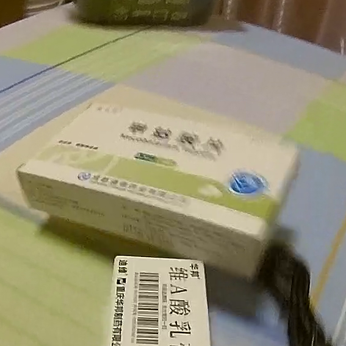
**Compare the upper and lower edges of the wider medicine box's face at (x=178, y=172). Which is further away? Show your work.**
Normal (right, down, forward): x=-0.01, y=-0.76, z=-0.65
Result: upper

